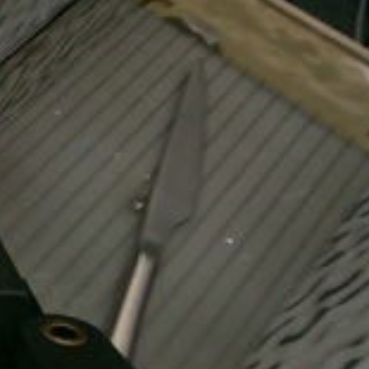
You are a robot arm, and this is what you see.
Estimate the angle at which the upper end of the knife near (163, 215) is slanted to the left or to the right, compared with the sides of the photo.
18 deg to the right

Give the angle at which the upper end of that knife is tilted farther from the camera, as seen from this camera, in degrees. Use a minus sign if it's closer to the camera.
34

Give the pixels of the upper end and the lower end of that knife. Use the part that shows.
(209, 66) and (118, 355)

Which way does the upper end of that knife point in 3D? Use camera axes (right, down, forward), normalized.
x=0.20, y=-0.79, z=0.57

